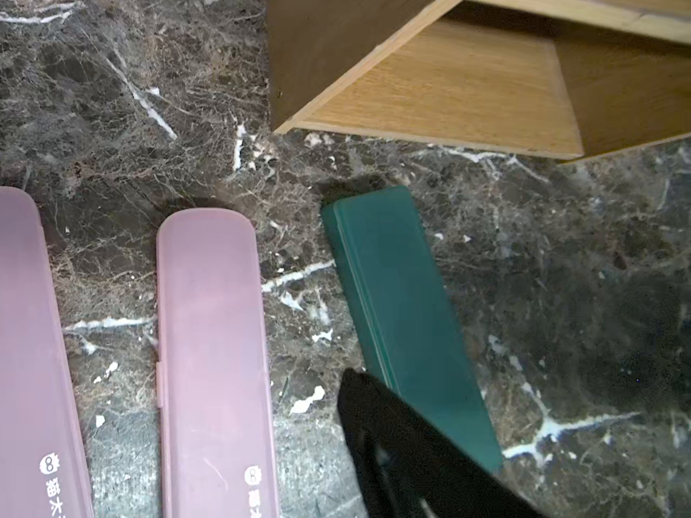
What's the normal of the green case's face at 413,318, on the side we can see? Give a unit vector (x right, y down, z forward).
x=0.55, y=-0.10, z=-0.83
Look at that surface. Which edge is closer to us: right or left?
left
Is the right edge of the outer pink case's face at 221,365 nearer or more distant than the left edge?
more distant
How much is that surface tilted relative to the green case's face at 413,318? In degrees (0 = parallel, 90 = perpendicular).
1°
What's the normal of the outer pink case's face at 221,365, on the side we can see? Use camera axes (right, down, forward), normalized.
x=0.57, y=-0.09, z=-0.82
